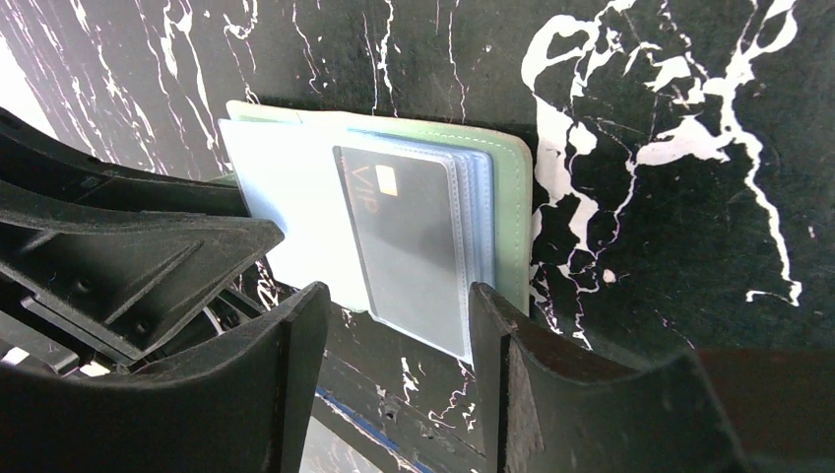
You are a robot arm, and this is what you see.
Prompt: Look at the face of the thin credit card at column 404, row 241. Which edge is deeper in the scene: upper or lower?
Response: lower

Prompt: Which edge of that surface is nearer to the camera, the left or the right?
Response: right

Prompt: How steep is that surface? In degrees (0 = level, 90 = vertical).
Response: 4°

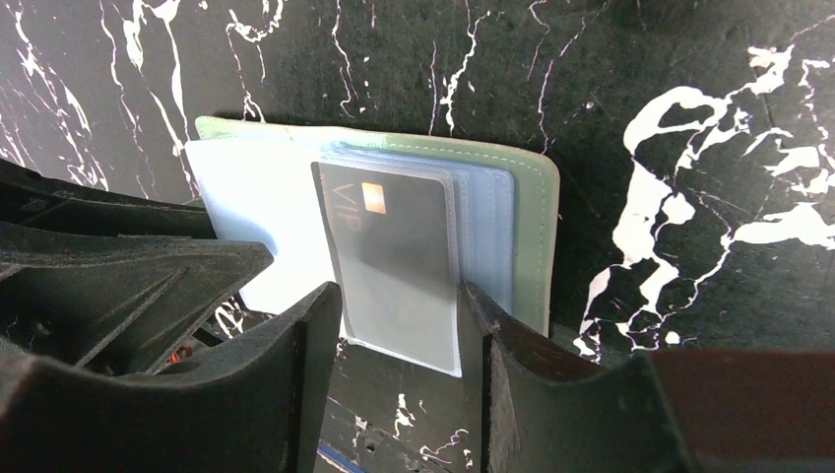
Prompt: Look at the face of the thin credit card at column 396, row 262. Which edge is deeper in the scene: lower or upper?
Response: lower

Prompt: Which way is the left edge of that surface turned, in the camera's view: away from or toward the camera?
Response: away

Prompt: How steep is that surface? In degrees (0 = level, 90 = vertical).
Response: 3°

